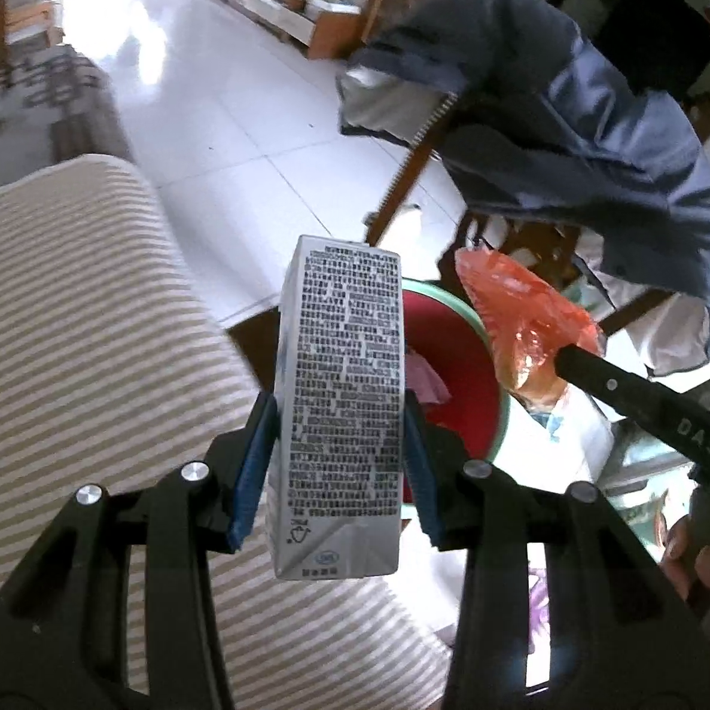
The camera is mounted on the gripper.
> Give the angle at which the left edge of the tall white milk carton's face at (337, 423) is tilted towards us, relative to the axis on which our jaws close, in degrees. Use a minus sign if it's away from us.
11
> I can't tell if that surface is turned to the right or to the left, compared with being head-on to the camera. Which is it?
Right.
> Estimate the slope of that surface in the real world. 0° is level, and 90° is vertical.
9 degrees.
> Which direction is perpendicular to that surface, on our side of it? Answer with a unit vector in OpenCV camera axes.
[0.25, -0.23, -0.94]
